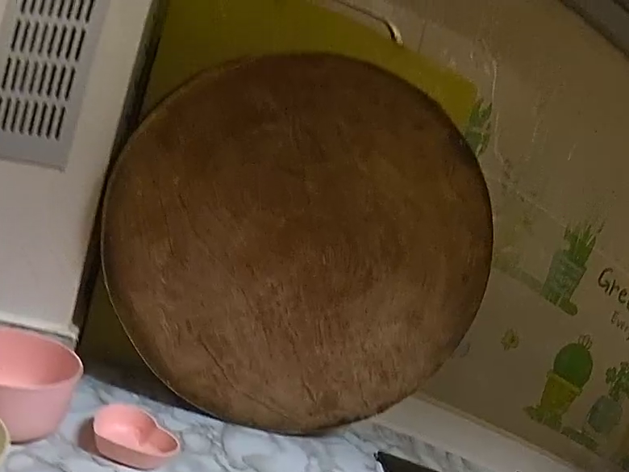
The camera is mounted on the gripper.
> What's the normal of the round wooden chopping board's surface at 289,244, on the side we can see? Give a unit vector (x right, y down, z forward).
[0.33, 0.26, -0.91]
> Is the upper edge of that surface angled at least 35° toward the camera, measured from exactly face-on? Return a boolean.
False
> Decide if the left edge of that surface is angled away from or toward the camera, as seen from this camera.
Toward the camera.
